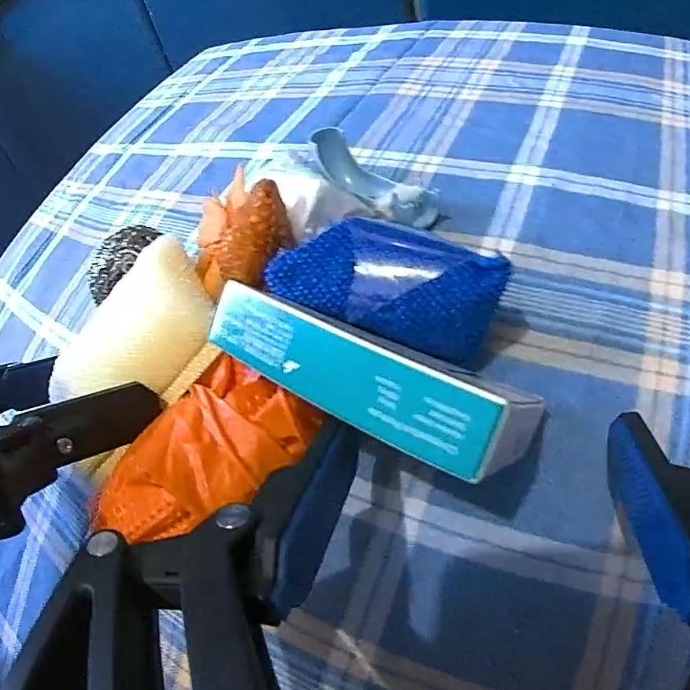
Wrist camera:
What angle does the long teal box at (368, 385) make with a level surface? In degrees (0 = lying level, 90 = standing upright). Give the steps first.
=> Ends: left (216, 304); right (526, 455)
Axis, right to left (right, down, forward): [-0.77, -0.35, 0.53]
Up: [-0.33, -0.50, -0.80]
Result: 1°
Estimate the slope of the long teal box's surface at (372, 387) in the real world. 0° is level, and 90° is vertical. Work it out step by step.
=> Normal (right, down, forward): [-0.52, -0.14, -0.84]
Up: [-0.33, -0.50, -0.80]
Result: 24°
